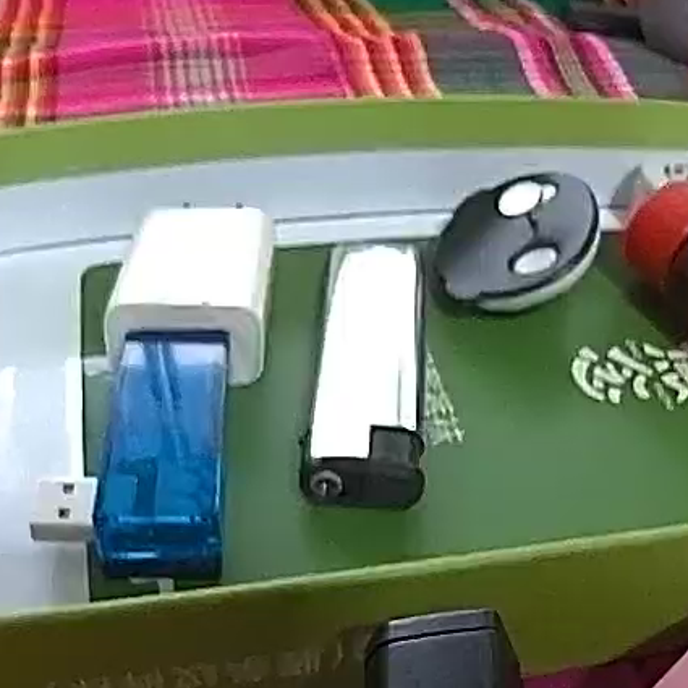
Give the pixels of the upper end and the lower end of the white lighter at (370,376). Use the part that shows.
(381,245) and (360,508)
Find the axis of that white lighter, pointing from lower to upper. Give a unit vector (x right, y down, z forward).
x=0.07, y=-0.62, z=0.79
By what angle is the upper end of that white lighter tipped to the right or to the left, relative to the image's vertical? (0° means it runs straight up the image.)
4° to the right
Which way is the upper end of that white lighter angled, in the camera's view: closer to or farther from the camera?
farther from the camera
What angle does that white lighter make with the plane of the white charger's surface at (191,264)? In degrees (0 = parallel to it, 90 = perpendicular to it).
0°
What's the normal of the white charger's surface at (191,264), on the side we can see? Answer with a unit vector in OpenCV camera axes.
x=0.06, y=-0.79, z=-0.61
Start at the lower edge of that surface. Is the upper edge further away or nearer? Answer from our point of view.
further away
